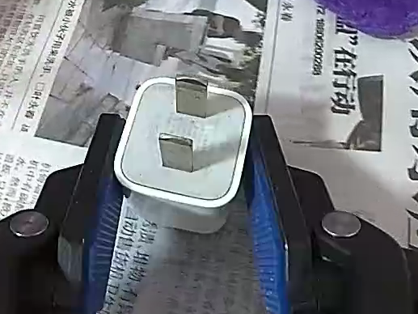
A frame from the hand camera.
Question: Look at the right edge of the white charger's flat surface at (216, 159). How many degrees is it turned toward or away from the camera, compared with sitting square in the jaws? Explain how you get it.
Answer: Normal (right, down, forward): (-0.01, -0.28, -0.96)
Line between the fingertips: (1.00, -0.01, 0.05)
Result: 3 degrees toward.

